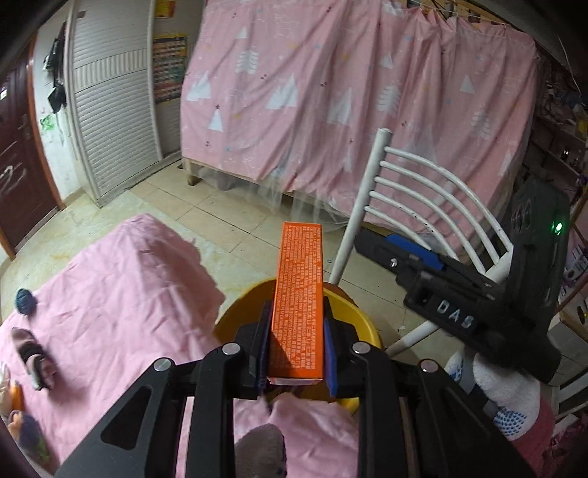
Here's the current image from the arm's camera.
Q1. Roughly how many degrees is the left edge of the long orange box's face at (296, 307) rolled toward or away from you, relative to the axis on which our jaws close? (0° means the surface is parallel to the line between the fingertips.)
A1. 0 degrees

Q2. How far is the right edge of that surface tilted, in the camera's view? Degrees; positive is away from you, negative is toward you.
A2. 1

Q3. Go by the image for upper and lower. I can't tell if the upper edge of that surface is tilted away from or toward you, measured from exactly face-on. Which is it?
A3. away

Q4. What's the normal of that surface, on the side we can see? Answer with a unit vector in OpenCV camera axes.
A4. x=0.01, y=-0.70, z=-0.72

